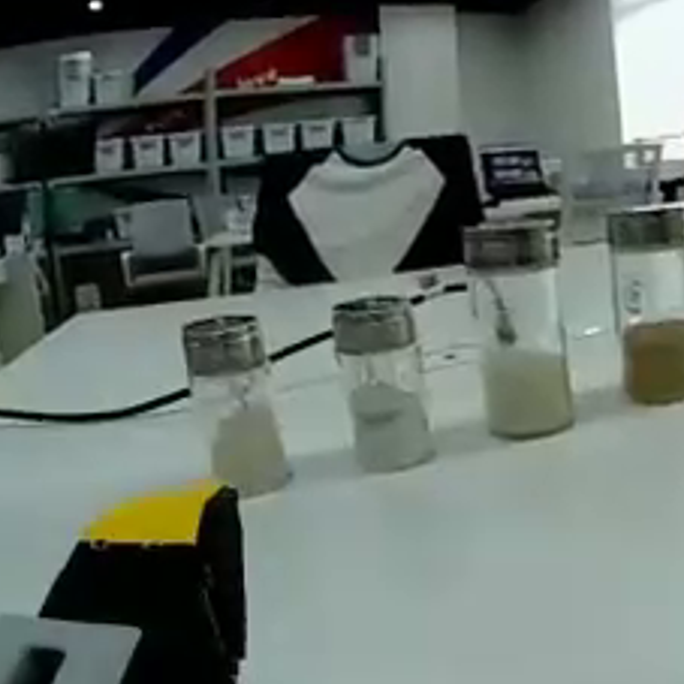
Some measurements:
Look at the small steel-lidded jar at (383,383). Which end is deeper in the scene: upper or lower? lower
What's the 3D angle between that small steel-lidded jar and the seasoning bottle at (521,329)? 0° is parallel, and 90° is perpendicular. 2°
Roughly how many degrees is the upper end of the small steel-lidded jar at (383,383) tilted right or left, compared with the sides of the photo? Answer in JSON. {"direction": "left", "degrees": 11}
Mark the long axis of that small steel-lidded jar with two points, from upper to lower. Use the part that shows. (369,297) and (401,469)
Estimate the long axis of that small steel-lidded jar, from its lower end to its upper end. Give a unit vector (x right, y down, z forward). (-0.16, -0.97, -0.18)
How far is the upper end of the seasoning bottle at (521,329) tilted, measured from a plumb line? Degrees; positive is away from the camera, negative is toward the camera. 0
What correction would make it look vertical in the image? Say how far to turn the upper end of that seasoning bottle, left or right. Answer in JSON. {"turn": "right", "degrees": 7}
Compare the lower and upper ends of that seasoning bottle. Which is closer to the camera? upper
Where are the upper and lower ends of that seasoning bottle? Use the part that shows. (509,221) and (534,436)
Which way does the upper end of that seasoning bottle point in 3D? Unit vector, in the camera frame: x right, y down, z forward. (-0.15, -0.96, -0.22)
